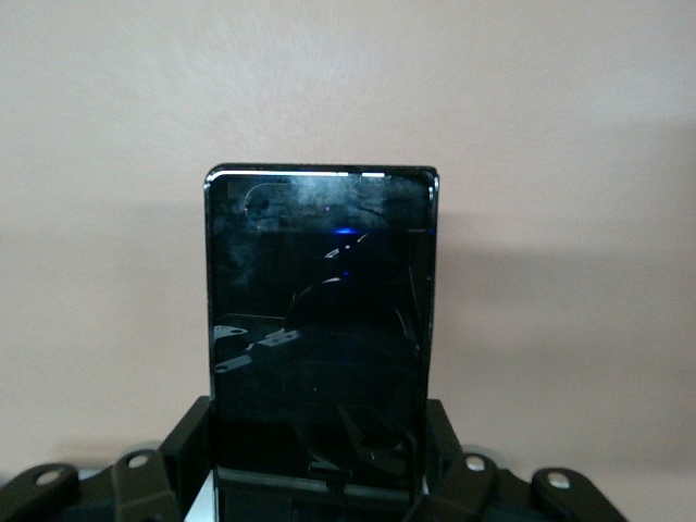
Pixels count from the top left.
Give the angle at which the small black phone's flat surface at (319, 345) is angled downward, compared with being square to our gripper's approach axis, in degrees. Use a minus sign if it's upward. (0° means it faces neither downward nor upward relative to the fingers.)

1

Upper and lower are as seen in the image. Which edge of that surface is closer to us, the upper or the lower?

upper

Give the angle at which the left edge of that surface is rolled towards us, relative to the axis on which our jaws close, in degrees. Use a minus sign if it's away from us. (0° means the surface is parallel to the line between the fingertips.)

-3

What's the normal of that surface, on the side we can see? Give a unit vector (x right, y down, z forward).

(-0.05, 0.13, -0.99)

